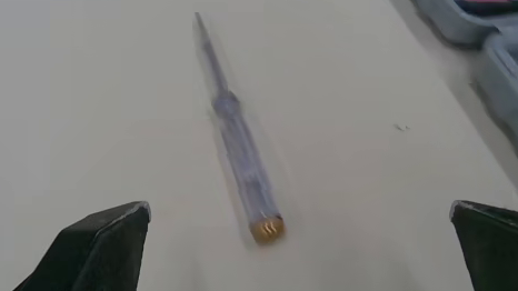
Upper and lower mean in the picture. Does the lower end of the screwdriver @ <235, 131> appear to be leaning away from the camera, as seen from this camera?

no

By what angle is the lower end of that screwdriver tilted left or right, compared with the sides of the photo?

18 deg right

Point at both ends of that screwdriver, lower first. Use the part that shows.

<272, 242> and <195, 13>

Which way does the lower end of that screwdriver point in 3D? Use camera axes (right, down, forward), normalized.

x=0.29, y=0.80, z=-0.52

